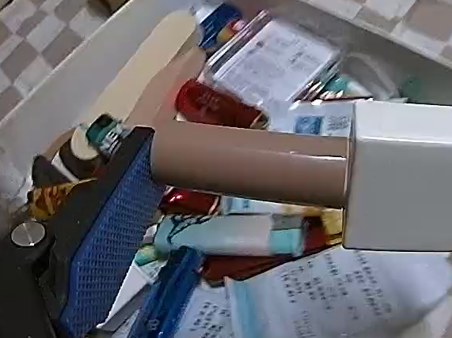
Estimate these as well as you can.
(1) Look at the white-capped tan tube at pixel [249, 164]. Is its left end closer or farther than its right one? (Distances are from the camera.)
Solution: Farther
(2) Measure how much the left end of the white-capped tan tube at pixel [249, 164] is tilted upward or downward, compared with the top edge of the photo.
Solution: Upward by 8 deg
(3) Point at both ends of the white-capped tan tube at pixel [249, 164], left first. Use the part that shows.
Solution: [151, 148] and [348, 176]
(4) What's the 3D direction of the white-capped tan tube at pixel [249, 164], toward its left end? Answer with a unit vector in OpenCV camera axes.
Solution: x=-0.93, y=-0.13, z=0.34
